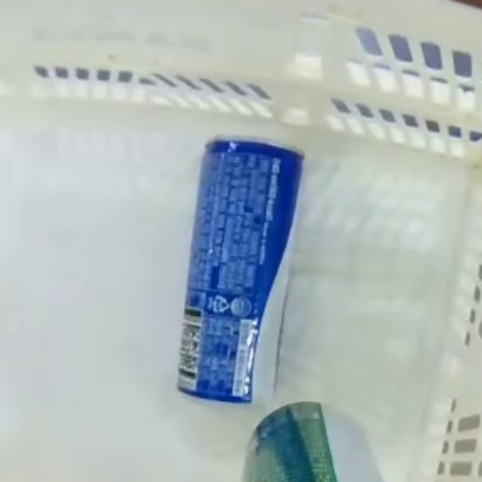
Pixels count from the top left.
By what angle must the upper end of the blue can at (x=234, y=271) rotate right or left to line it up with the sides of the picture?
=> turn it left by 10 deg
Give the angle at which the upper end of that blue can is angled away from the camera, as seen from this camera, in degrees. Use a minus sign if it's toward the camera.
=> 4
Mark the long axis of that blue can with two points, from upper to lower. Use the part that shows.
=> (x=258, y=141) and (x=213, y=400)
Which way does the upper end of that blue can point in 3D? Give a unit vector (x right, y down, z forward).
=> x=0.17, y=-0.98, z=0.11
